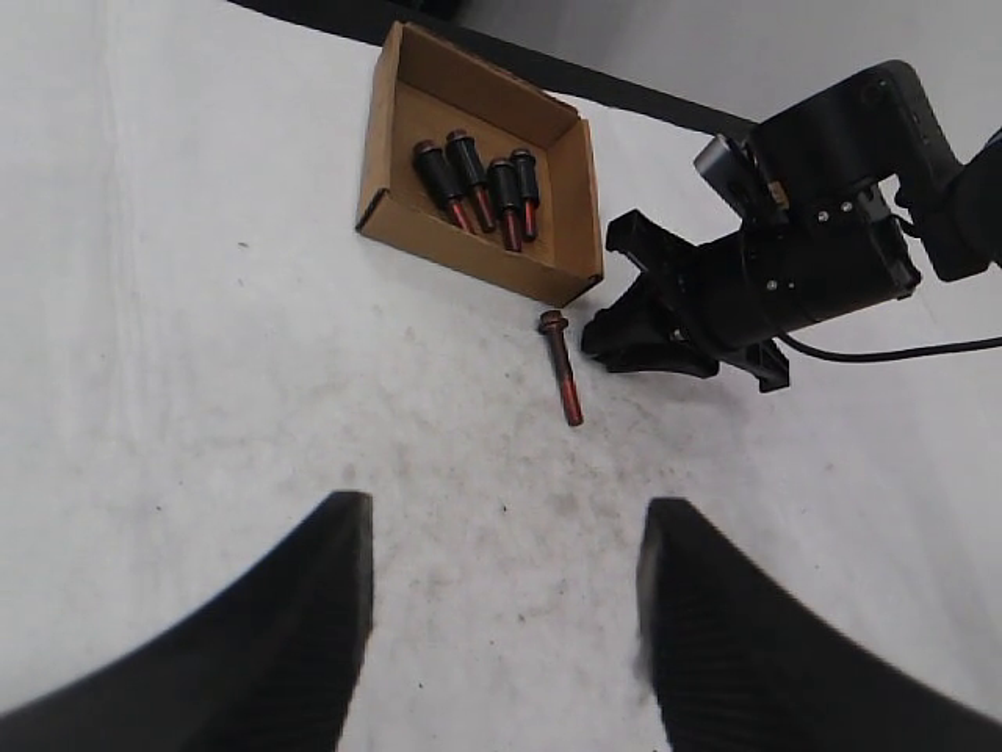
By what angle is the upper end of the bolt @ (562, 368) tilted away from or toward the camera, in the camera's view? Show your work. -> Ends: upper (548, 311); lower (576, 426)
Axis, lower to upper (right, down, forward): [-0.20, -0.92, 0.33]
Result: away by 19°
